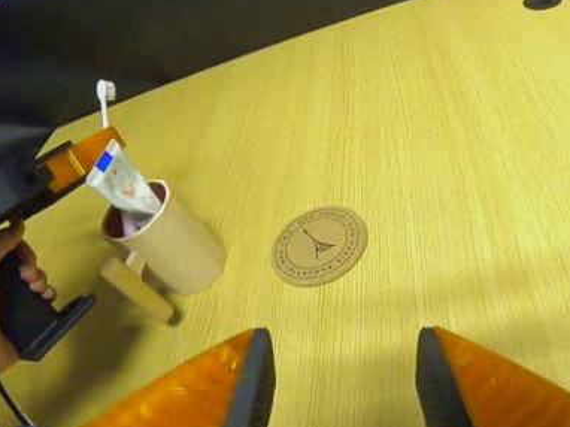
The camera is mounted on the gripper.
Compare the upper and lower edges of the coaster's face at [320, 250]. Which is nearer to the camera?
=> lower
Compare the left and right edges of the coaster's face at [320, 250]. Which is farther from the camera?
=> left
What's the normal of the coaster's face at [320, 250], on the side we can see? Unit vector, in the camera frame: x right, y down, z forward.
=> [-0.48, -0.60, -0.65]
